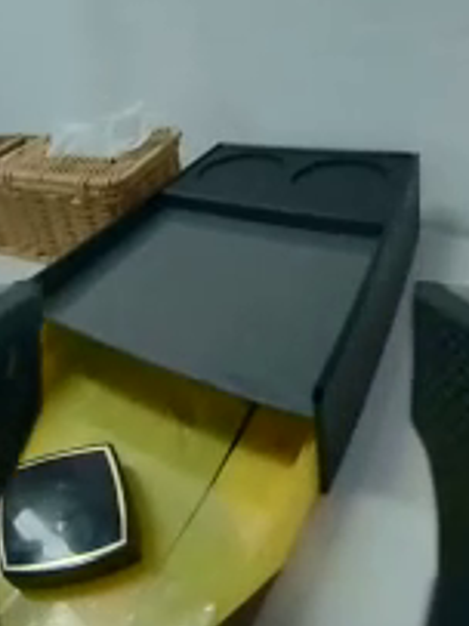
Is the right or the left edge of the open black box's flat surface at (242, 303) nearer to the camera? Right
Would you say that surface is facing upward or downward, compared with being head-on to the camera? Up
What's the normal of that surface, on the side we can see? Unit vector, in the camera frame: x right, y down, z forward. [-0.13, -0.74, -0.65]
